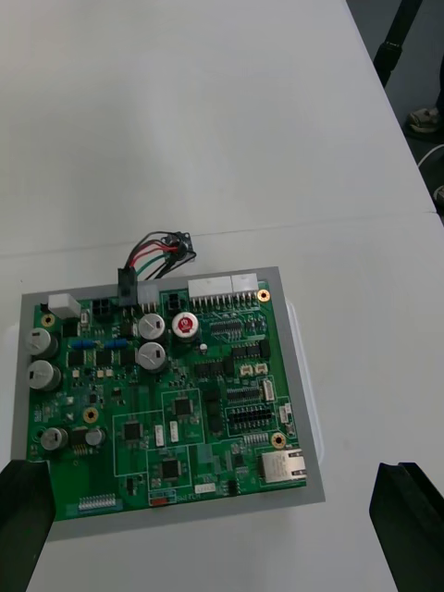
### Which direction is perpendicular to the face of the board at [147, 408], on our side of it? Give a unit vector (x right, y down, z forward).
(0.02, -0.36, -0.93)

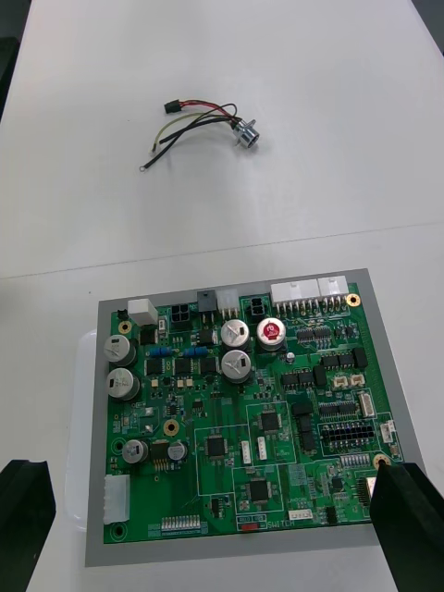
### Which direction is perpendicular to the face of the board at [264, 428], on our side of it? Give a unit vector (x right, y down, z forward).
(-0.10, -0.40, -0.91)

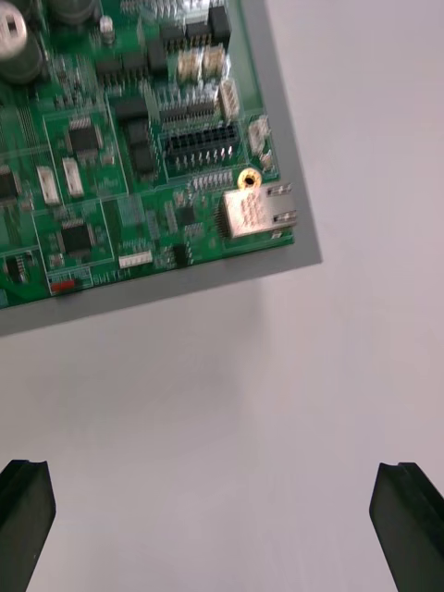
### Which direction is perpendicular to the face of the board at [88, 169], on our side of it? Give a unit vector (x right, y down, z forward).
(0.09, 0.03, -1.00)

